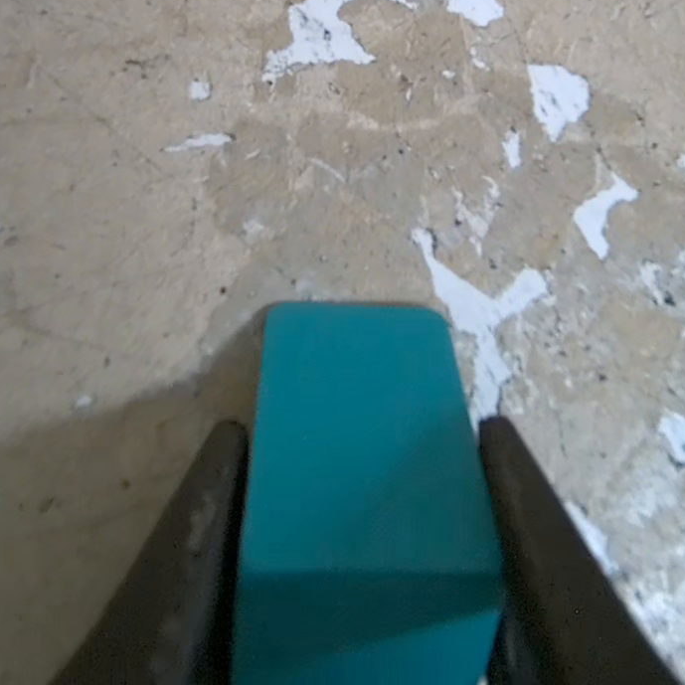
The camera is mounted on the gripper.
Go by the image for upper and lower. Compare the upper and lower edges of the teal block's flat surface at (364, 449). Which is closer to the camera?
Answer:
Lower
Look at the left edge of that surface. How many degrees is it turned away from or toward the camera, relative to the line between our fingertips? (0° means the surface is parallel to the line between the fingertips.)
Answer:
Toward by 3°
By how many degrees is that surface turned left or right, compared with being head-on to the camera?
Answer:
Right by 5°
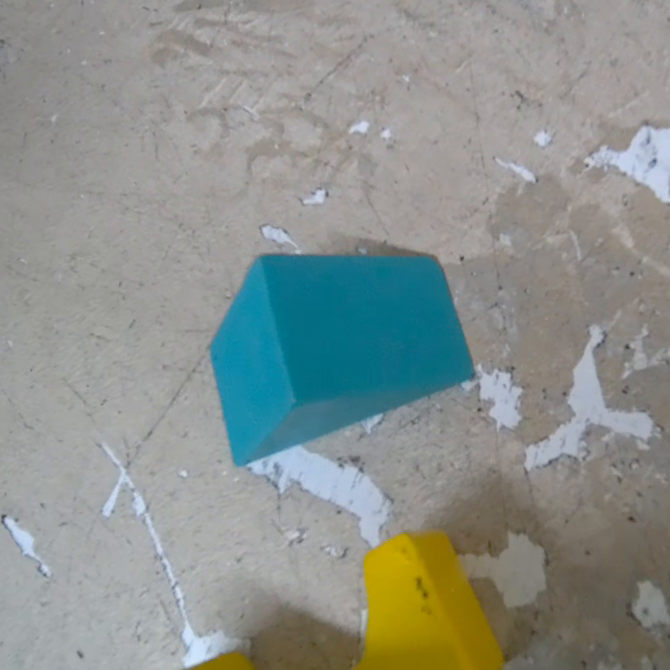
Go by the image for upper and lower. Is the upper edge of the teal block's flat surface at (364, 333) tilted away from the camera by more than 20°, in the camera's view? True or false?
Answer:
True
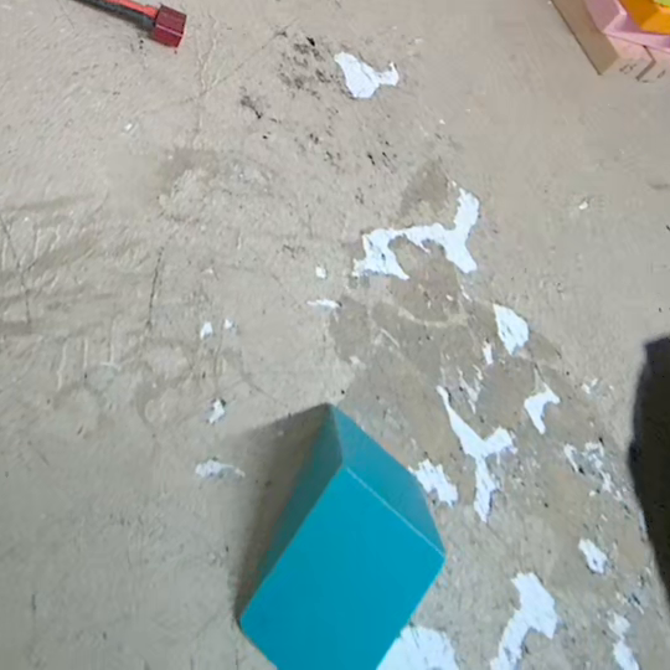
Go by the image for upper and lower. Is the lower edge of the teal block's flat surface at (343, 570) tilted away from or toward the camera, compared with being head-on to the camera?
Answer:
Away
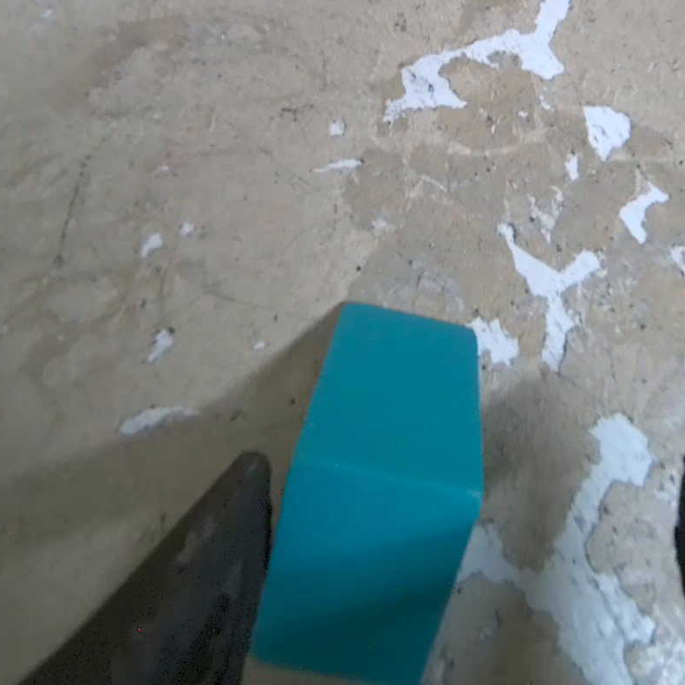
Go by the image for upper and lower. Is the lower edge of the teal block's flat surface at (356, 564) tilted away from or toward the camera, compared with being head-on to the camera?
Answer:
Away
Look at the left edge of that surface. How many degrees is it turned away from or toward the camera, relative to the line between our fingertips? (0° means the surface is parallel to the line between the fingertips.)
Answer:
Away by 2°
